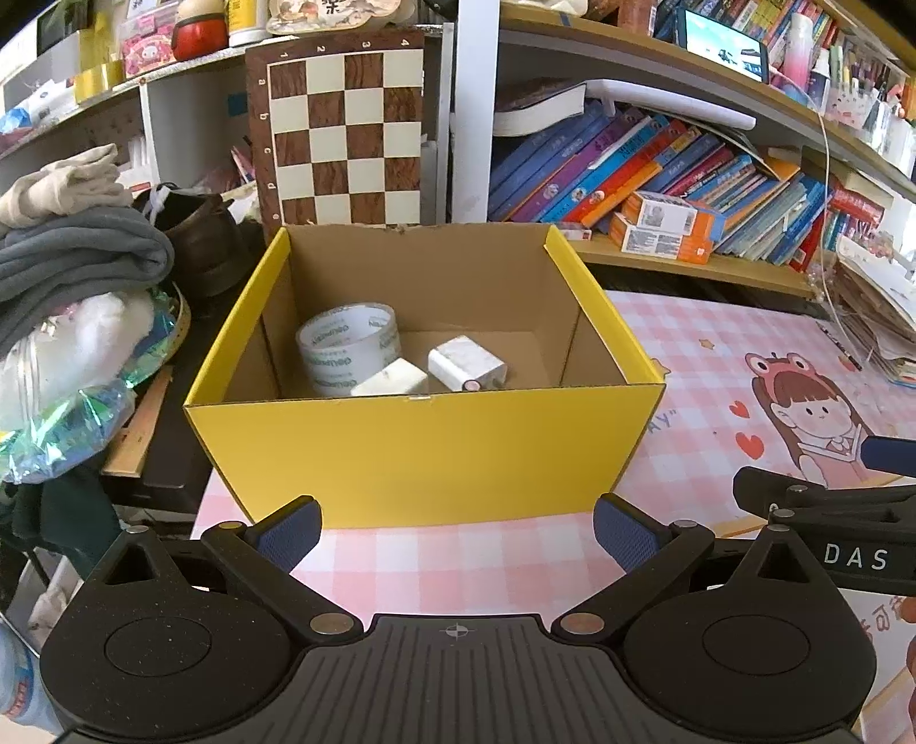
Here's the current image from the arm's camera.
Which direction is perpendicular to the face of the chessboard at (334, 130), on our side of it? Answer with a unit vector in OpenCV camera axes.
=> (0.08, 0.65, -0.76)
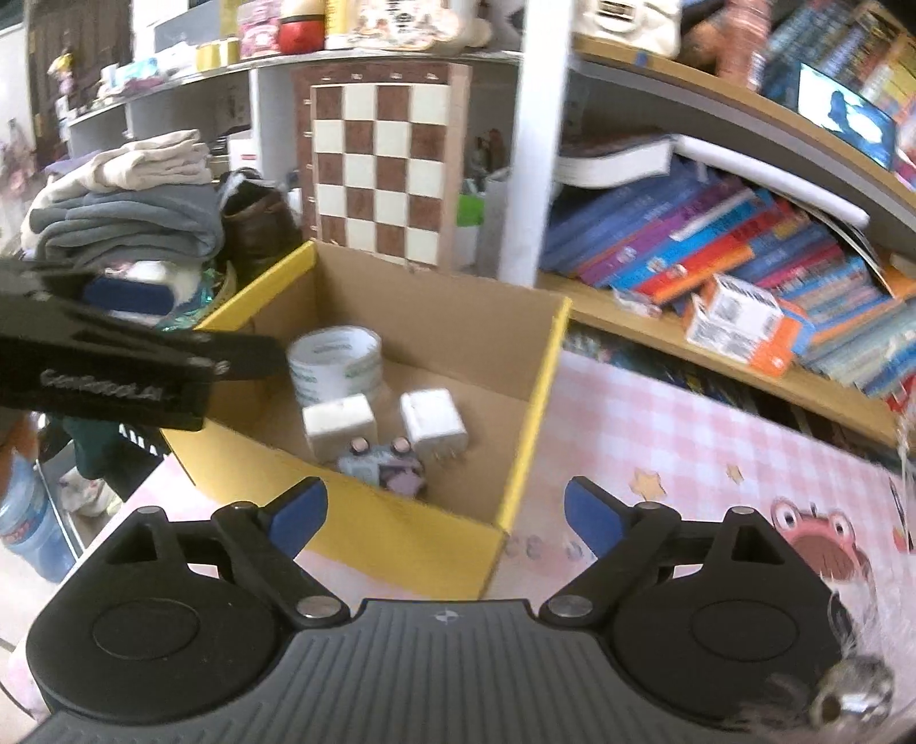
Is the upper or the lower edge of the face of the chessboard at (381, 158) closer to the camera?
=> upper
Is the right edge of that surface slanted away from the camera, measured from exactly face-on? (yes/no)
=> no
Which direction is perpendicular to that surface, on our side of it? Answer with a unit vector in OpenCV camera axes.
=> (-0.33, 0.59, -0.74)
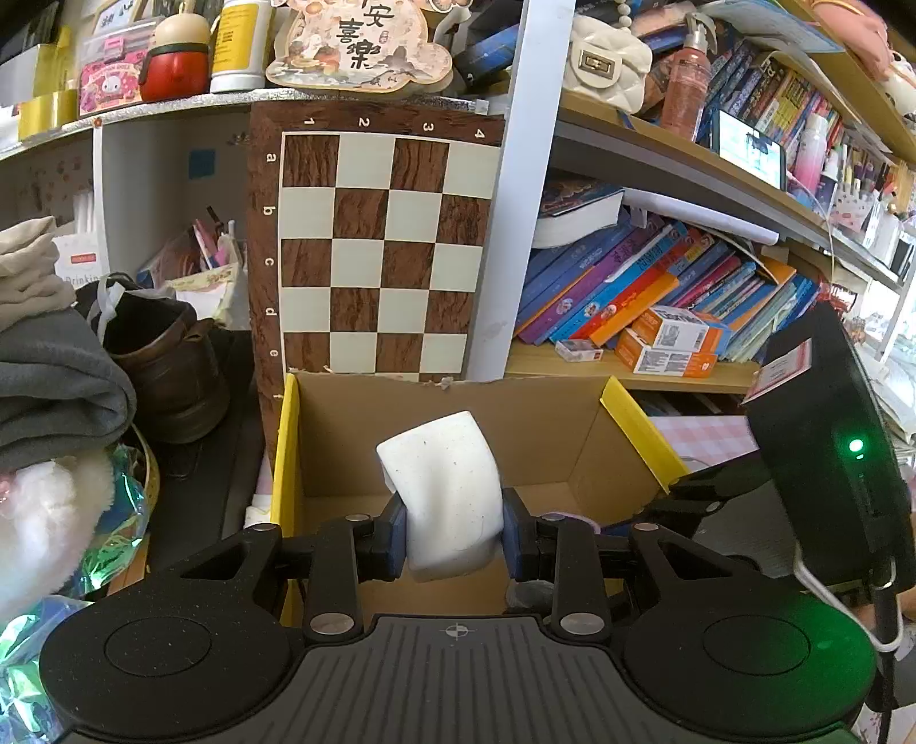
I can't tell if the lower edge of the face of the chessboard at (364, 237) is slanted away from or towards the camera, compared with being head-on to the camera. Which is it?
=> away
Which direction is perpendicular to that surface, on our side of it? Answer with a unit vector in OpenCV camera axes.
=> (0.21, 0.53, -0.82)
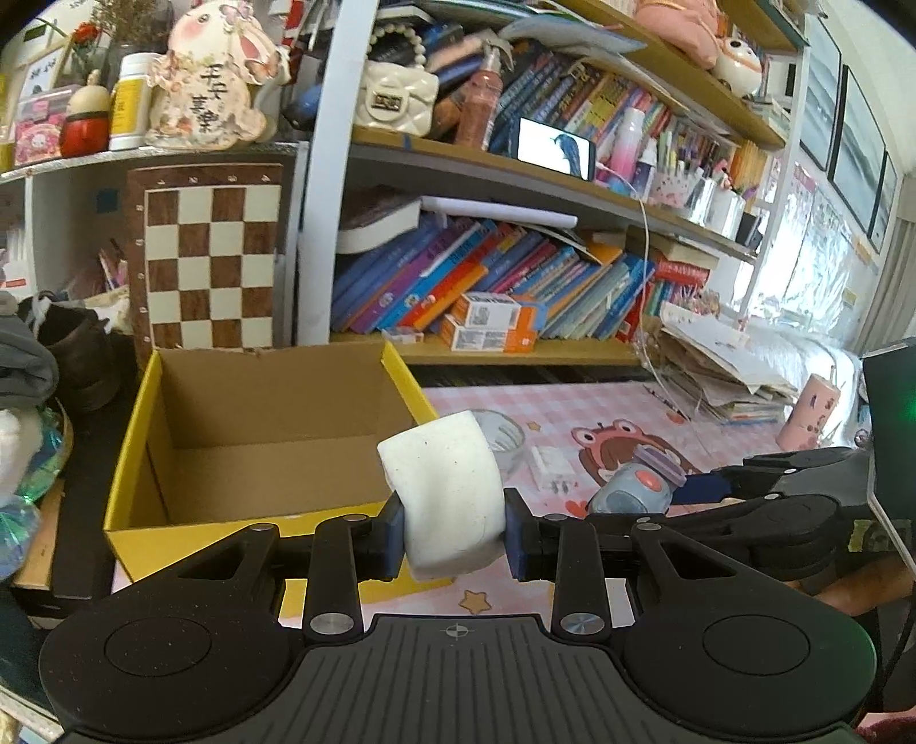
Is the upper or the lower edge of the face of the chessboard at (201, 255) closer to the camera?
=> upper
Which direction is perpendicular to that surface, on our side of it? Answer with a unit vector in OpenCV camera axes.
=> (0.41, 0.48, -0.78)
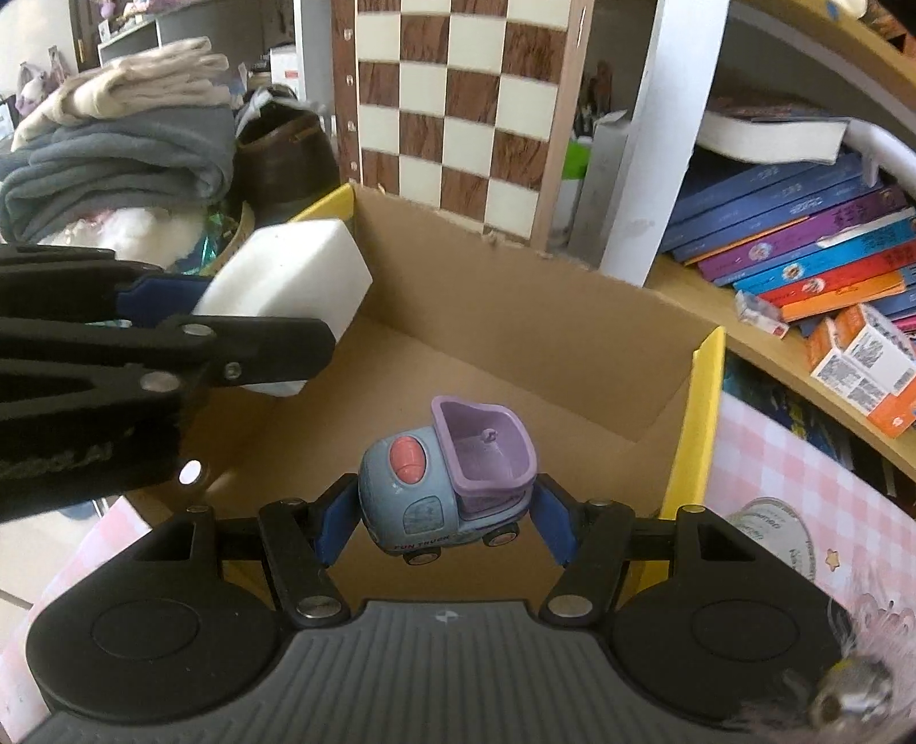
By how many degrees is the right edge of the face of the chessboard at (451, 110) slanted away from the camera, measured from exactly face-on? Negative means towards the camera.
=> -30
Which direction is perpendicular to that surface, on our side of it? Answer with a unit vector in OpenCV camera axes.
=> (-0.49, 0.64, -0.59)
